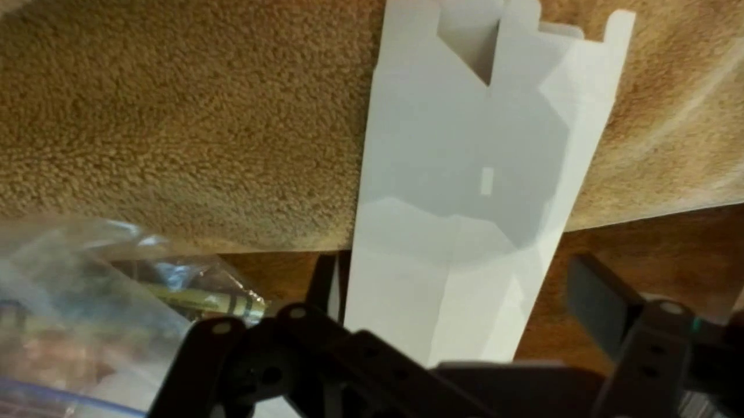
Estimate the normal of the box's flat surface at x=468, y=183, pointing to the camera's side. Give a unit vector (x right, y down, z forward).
x=0.22, y=0.43, z=-0.87

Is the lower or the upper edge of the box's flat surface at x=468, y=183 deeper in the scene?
The lower edge

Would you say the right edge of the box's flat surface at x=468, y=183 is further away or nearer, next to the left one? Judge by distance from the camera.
Further away

